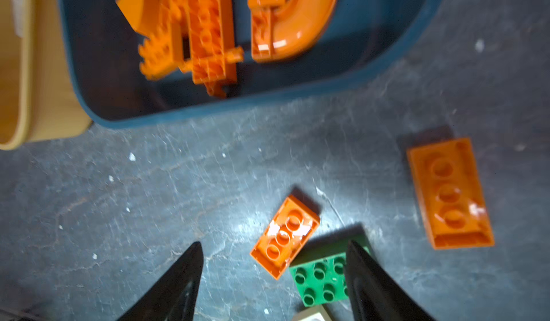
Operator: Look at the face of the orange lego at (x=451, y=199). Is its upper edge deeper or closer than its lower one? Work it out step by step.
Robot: Normal (right, down, forward): [-0.35, 0.15, -0.93]
Result: Closer
